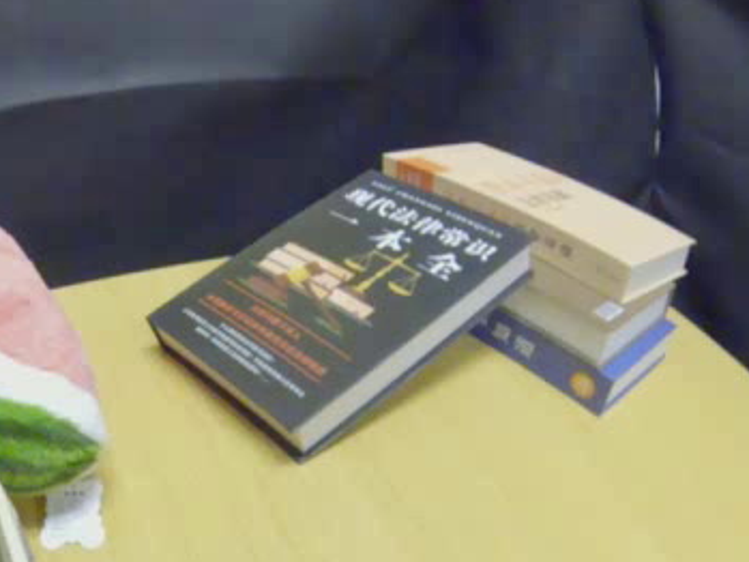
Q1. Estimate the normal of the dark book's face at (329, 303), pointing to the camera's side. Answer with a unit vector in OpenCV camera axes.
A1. x=-0.10, y=-0.71, z=-0.70

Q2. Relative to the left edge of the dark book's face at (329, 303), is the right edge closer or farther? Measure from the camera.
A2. closer

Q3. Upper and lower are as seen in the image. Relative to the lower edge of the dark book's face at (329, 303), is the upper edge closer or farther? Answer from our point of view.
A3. farther

